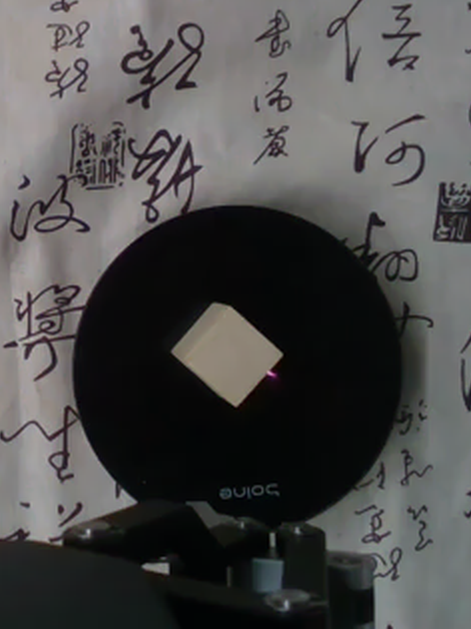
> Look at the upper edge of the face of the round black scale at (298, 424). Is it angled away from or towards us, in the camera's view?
towards us
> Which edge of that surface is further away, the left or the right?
the right edge
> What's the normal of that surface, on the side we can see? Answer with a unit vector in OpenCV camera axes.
(0.28, 0.11, -0.95)
